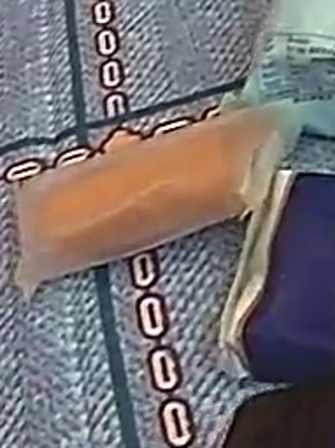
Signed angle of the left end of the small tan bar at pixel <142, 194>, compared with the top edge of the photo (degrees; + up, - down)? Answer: -21
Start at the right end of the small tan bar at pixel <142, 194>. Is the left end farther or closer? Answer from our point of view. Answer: farther
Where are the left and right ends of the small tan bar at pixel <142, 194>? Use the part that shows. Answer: <1, 249> and <283, 139>
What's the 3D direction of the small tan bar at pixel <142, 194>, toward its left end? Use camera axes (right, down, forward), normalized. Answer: [-0.91, 0.36, 0.20]
